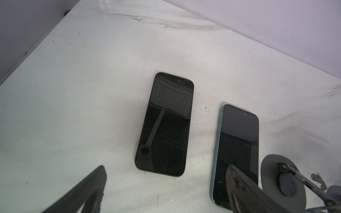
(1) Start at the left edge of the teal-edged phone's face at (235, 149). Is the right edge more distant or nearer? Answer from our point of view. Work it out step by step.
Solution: Normal (right, down, forward): [0.20, -0.32, -0.93]
Result: More distant
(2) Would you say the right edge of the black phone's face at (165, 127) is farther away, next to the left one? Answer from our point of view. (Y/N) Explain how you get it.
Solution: Normal (right, down, forward): [0.23, -0.31, -0.92]
Result: Y
